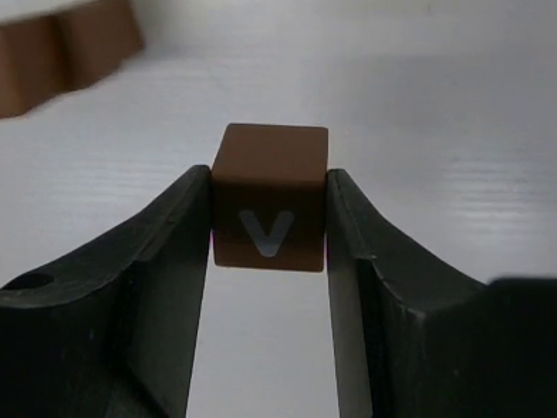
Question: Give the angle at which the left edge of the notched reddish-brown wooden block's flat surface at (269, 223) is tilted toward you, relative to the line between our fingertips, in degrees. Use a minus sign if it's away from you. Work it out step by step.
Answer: Normal (right, down, forward): x=-0.11, y=0.53, z=-0.84
Line between the fingertips: x=1.00, y=0.01, z=-0.03
Result: -5

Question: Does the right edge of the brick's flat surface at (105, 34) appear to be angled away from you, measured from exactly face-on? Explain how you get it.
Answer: Normal (right, down, forward): x=0.97, y=-0.16, z=-0.18
Result: Yes.

